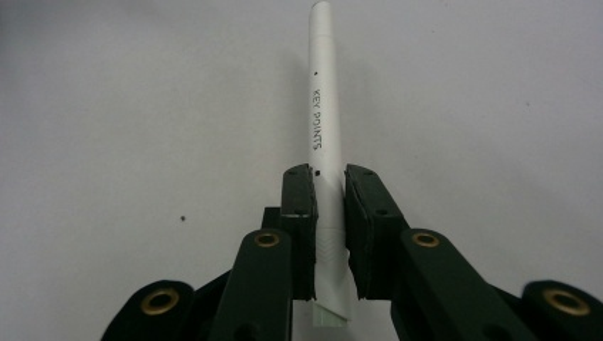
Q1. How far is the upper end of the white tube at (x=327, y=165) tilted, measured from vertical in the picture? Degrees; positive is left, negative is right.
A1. 3

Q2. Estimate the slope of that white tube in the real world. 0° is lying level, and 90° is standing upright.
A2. 6°

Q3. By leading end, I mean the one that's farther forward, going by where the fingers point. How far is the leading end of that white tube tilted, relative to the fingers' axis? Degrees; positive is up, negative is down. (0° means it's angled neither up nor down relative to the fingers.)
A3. 46

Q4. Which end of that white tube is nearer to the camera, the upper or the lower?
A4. Lower

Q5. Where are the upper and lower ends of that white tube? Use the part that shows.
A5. (x=319, y=2) and (x=334, y=326)

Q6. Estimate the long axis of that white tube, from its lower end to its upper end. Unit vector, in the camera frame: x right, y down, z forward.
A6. x=0.00, y=-0.89, z=0.45

